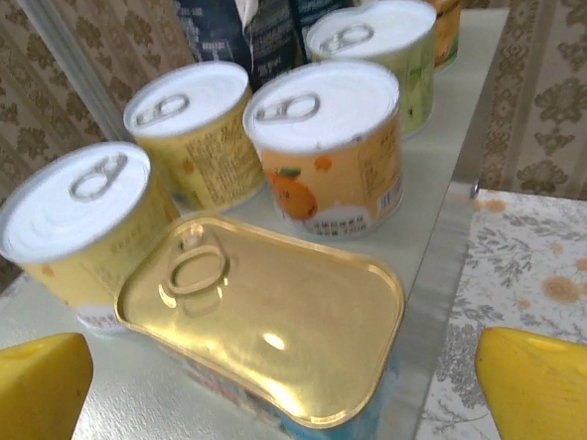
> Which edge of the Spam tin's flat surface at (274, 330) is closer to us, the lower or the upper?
Lower.
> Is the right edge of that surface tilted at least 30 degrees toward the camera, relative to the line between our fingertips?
No.
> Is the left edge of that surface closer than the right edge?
No.
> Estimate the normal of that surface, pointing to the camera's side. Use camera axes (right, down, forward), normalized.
(-0.22, -0.64, -0.74)
